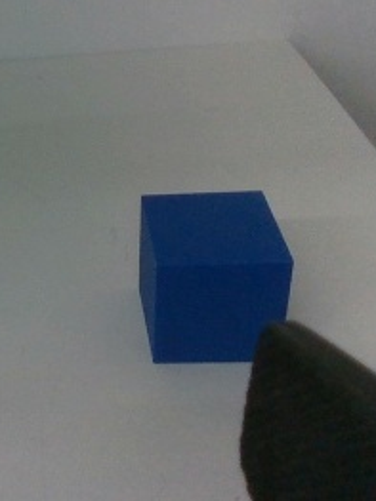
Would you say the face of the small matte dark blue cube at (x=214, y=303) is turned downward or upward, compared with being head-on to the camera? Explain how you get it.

Normal (right, down, forward): x=0.16, y=0.58, z=-0.80
Result: Down.

